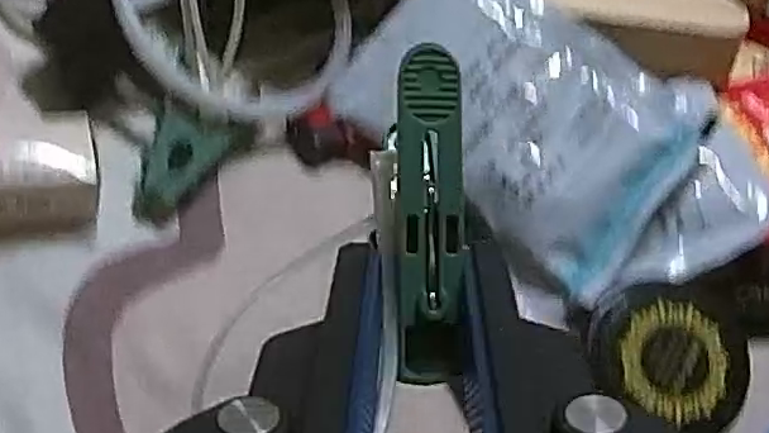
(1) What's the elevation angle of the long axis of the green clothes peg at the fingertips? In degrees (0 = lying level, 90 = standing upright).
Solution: 18 degrees
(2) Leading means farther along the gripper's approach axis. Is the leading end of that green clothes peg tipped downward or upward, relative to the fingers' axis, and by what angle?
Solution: 46 degrees up
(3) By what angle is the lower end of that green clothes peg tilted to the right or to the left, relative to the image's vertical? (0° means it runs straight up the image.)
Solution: 1 degree right
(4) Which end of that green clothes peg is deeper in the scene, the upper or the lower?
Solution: Upper
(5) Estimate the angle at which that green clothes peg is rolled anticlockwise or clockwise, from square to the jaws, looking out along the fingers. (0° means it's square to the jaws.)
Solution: 1 degree anticlockwise
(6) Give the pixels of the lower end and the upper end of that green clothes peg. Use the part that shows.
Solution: (x=430, y=385) and (x=423, y=43)
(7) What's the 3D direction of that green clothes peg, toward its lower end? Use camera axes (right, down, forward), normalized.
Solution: [0.00, 0.95, -0.31]
